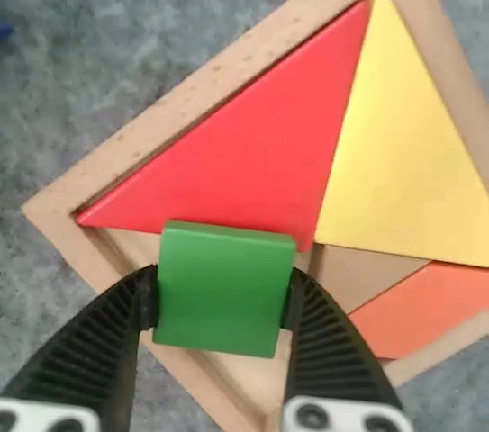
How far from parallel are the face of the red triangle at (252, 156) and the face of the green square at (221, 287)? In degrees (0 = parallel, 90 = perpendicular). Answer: 5 deg
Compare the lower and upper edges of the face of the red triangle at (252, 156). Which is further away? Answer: The lower edge
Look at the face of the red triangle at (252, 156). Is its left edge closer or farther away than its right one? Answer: Closer
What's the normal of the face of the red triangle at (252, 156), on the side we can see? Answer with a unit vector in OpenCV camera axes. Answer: (0.14, 0.29, -0.95)
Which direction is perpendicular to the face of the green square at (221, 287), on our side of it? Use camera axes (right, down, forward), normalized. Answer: (0.07, 0.28, -0.96)
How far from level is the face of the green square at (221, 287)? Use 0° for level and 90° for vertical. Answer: 8 deg
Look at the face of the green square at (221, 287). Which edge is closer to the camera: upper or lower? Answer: The upper edge
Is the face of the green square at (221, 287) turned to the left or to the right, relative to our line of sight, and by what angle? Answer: To the right by 1 deg
